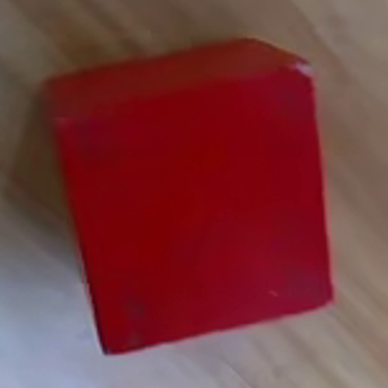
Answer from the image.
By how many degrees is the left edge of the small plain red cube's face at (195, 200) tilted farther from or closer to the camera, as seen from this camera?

Closer by 10°

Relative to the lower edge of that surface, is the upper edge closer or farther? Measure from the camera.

Closer

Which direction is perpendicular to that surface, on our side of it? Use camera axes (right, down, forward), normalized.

[0.17, 0.23, -0.96]

